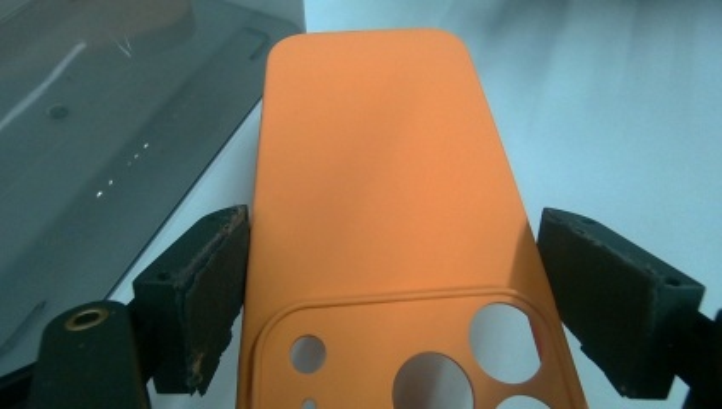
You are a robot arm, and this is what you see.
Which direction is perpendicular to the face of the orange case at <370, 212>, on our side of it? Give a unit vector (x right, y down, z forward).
[0.02, -0.53, -0.85]
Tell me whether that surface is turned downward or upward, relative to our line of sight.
up
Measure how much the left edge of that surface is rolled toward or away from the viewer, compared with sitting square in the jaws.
toward by 1 deg
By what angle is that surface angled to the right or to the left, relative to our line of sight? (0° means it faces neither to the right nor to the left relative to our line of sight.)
right by 3 deg
